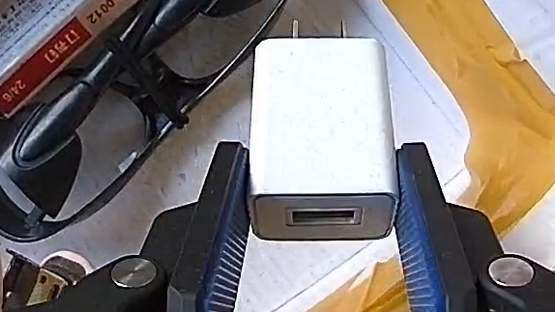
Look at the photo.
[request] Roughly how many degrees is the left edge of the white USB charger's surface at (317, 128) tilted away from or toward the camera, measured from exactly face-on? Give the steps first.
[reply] Normal (right, down, forward): [-0.06, -0.53, -0.84]
Result: away by 1°
